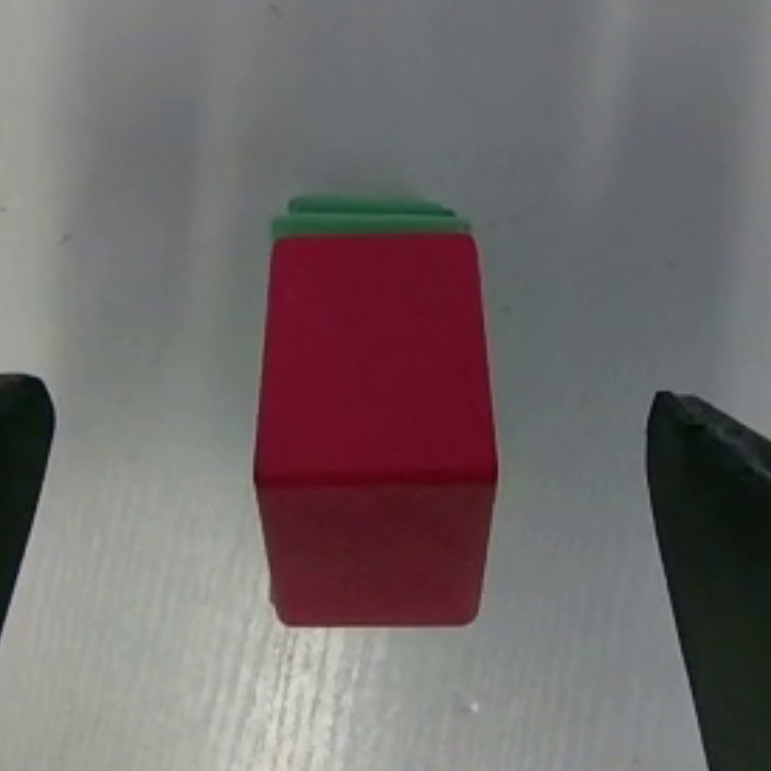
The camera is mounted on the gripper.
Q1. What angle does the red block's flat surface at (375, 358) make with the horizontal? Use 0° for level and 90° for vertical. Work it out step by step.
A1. Normal (right, down, forward): [0.06, -0.53, -0.85]
Up: [0.02, 0.16, -0.99]
Result: 41 deg

